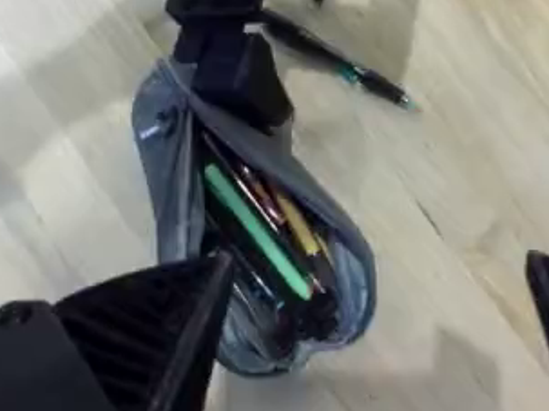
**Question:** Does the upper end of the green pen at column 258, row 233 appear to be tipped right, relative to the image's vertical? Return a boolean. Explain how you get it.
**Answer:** Ends: upper column 205, row 166; lower column 309, row 298
Result: False

